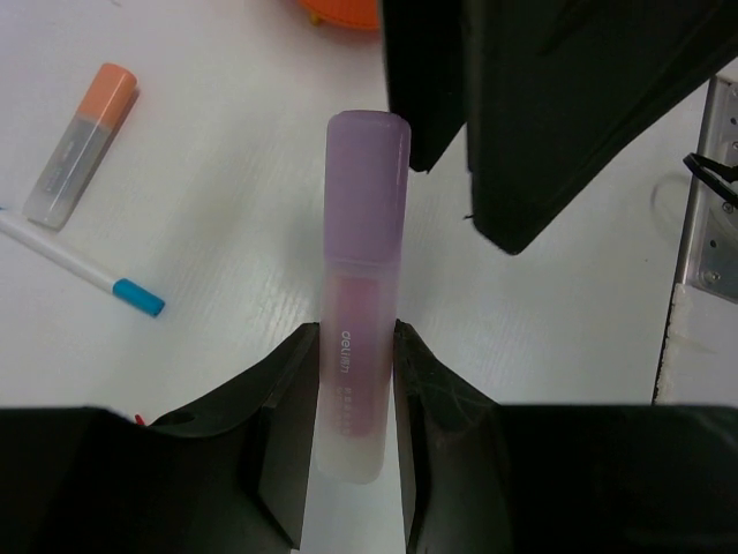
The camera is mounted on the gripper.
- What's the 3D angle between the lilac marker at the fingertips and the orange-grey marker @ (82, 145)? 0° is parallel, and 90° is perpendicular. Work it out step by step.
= Ends: lower (352, 481); upper (367, 111)
Axis, upper to lower (right, down, forward): x=-0.04, y=0.96, z=0.27
Other ends: upper (125, 69); lower (39, 223)
Other axis, lower to upper: x=0.39, y=-0.91, z=0.14
Result: 32°
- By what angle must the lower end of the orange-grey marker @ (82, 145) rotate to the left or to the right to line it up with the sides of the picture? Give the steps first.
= Ends: lower (39, 223); upper (125, 69)
Result: turn it 29° right
